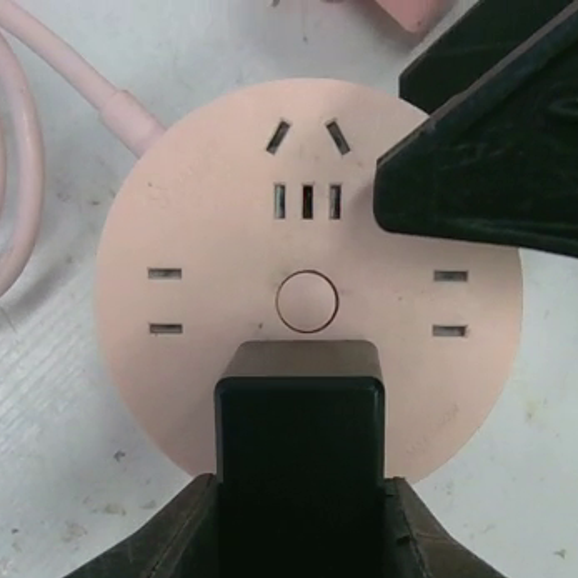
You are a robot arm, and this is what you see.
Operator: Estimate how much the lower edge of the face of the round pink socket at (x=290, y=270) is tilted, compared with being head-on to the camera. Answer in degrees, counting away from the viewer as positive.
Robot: 1
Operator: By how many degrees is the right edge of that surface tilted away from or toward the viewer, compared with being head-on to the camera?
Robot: Toward by 5°
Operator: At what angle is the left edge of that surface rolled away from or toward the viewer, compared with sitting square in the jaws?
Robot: Away by 2°
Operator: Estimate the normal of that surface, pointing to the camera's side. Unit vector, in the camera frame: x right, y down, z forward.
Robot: (-0.09, 0.04, -1.00)
